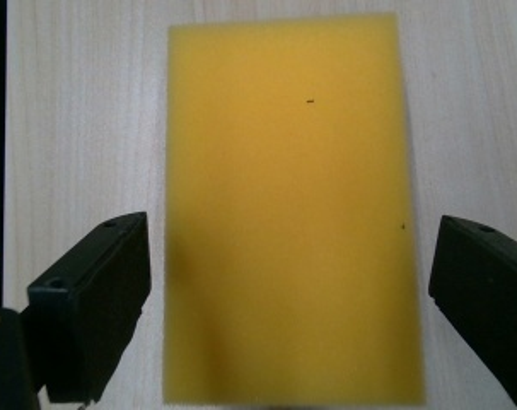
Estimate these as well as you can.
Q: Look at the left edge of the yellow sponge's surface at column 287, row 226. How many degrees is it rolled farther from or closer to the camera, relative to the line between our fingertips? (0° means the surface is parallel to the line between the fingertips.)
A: 4 degrees farther
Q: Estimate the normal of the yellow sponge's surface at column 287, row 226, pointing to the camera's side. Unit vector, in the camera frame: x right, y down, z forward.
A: x=-0.06, y=-0.12, z=-0.99
